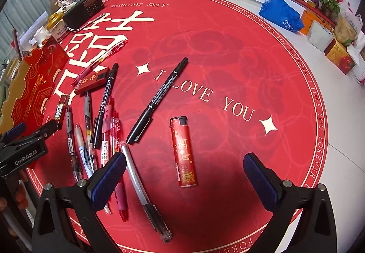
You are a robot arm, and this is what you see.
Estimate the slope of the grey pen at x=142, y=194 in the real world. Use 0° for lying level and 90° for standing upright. 2°.
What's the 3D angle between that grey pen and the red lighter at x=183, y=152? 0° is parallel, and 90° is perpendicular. 18°.
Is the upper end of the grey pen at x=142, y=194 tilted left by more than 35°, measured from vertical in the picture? Nope.
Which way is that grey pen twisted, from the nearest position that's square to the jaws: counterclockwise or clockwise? Counterclockwise.
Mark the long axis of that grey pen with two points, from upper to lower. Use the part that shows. x=122, y=143 and x=168, y=242
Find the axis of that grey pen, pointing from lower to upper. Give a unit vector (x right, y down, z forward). x=-0.43, y=-0.84, z=0.32
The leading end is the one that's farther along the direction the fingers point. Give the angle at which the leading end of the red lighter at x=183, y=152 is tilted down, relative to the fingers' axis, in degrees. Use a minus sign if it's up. -53
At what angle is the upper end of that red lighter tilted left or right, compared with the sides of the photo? Left by 9°.
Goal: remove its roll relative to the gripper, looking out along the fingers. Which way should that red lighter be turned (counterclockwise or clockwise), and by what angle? Turn it clockwise by 11°.
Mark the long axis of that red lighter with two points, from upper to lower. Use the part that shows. x=178, y=116 and x=188, y=187
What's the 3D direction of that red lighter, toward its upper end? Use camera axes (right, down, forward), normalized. x=-0.14, y=-0.95, z=0.28
